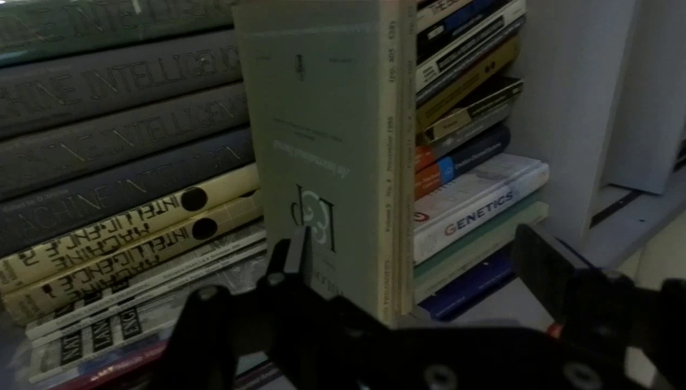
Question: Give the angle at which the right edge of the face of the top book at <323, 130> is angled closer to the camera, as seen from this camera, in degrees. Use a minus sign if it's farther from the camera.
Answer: 56

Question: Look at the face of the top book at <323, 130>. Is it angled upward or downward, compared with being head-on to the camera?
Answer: Down

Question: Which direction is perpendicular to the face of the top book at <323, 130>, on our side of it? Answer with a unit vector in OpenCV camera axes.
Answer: (-0.79, 0.27, -0.56)

